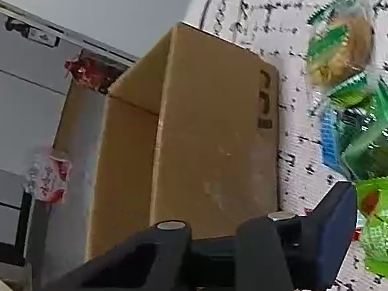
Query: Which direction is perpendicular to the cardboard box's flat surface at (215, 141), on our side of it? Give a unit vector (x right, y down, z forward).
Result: [0.44, -0.30, -0.85]
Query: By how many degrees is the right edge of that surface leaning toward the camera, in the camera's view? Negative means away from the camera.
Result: -30
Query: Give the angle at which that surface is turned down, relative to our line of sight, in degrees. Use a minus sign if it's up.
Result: -20
